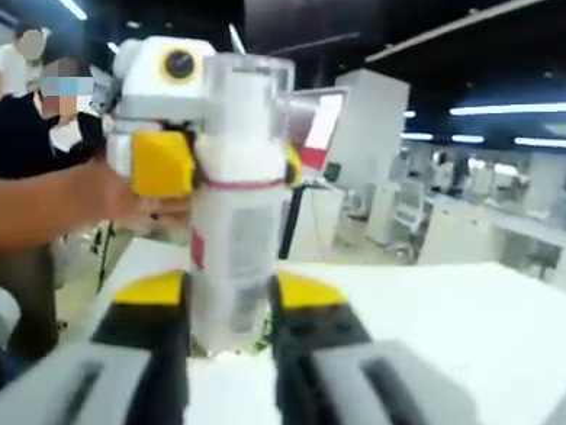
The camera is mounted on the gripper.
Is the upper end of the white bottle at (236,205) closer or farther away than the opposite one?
Closer
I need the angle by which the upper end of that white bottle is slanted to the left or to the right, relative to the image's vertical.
To the right by 4°
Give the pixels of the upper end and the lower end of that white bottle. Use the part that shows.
(247,55) and (224,353)
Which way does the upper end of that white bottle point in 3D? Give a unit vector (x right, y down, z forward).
(0.10, -0.95, -0.31)
